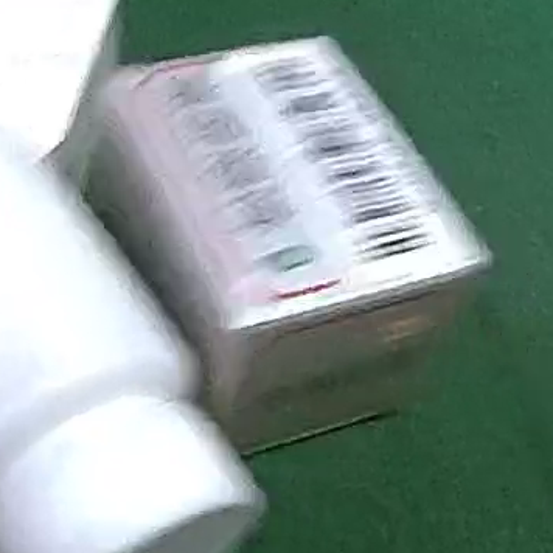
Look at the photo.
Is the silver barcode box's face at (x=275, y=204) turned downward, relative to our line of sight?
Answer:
Nope
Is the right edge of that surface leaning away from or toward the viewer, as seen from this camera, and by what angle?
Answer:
9 deg away from the viewer
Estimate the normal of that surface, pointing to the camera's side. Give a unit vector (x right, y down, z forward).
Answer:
x=0.12, y=-0.61, z=-0.79
